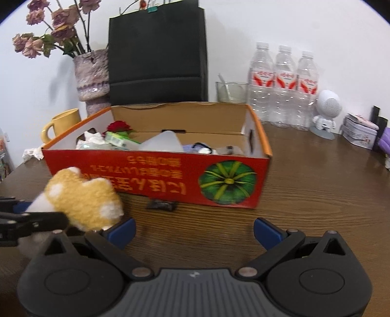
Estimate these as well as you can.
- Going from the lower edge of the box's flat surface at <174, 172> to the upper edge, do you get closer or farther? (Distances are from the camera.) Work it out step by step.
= Normal (right, down, forward): x=-0.16, y=0.53, z=-0.83
Result: Closer.
